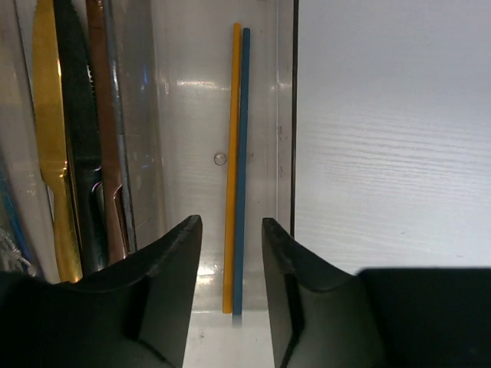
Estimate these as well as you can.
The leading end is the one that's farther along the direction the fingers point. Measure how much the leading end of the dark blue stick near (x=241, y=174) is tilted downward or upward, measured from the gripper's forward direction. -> 52 degrees upward.
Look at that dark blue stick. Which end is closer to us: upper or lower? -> The upper end.
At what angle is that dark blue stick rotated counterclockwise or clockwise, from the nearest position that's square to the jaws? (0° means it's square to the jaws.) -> 2 degrees clockwise.
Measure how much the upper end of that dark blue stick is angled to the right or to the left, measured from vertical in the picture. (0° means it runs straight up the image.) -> 2 degrees to the right.
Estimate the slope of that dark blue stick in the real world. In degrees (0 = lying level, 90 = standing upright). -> 0 degrees.
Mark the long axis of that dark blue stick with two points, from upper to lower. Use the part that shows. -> (x=246, y=28) and (x=237, y=314)
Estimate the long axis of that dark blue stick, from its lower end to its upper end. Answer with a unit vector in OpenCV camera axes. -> [0.04, -0.98, -0.20]
